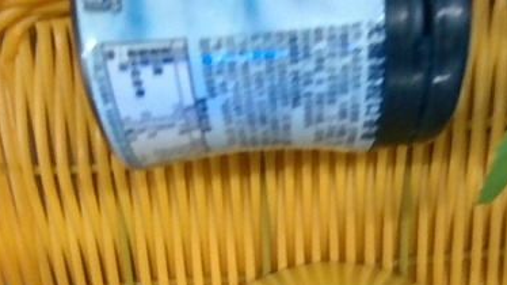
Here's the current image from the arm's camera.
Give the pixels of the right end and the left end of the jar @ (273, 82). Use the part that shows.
(463, 82) and (81, 83)
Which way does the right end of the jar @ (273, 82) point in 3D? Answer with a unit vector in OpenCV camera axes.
(1.00, -0.01, -0.03)
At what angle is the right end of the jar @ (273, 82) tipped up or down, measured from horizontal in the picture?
0°
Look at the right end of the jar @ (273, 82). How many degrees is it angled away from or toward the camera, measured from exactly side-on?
0°
